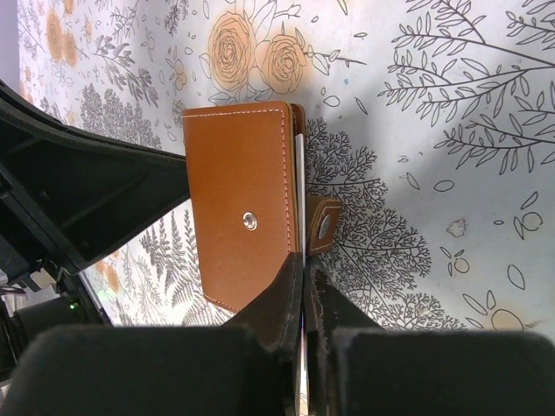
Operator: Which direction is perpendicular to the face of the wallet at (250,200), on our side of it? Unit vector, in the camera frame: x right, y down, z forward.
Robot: (-0.67, 0.18, -0.72)
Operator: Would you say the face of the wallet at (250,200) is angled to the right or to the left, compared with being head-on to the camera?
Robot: left
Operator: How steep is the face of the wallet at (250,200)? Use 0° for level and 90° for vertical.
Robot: 4°
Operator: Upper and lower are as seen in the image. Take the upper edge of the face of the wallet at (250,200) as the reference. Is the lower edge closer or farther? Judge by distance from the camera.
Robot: farther
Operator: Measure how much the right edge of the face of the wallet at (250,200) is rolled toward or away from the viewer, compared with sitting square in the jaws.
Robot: 37° toward
